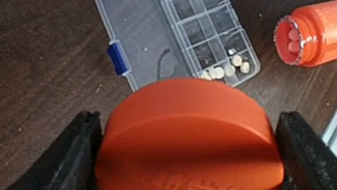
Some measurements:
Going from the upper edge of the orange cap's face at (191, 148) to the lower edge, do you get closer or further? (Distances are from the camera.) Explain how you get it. Normal (right, down, forward): (-0.05, 0.52, -0.85)
Result: Further
